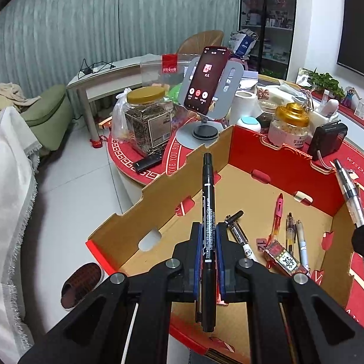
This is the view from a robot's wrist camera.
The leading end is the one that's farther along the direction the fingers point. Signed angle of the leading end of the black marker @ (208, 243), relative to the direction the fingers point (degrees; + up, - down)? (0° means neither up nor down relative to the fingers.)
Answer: 42
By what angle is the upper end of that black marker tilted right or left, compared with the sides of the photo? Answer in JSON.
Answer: {"direction": "none", "degrees": 0}
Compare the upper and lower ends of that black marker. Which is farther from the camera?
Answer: Upper.
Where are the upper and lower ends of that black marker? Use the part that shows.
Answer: (208, 152) and (209, 331)
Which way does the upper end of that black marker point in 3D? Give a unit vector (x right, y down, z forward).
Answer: [0.07, -0.84, 0.54]
